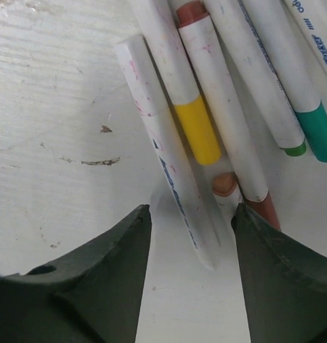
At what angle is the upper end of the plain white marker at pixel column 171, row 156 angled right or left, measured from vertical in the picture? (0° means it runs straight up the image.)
21° left

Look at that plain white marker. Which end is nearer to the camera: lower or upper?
the upper end

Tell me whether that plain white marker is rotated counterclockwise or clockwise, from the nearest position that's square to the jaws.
counterclockwise

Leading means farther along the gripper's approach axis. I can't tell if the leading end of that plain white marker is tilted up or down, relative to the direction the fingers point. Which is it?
up

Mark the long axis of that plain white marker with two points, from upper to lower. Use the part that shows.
column 125, row 38 and column 215, row 268

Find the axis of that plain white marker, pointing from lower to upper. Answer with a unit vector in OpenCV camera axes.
x=-0.35, y=-0.83, z=-0.43

